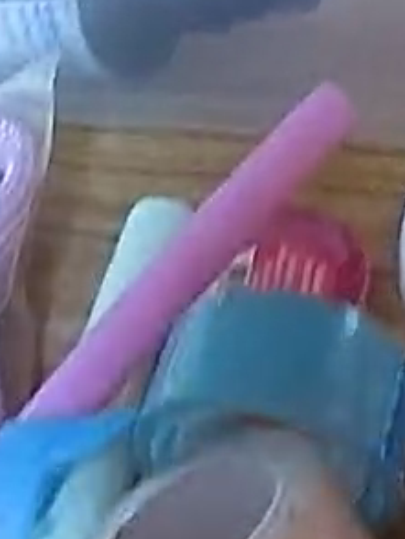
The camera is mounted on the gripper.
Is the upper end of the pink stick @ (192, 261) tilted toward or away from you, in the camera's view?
Away
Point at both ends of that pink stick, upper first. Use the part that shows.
(348, 99) and (43, 429)
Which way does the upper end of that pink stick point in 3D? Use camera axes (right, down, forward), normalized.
(0.67, -0.71, 0.21)
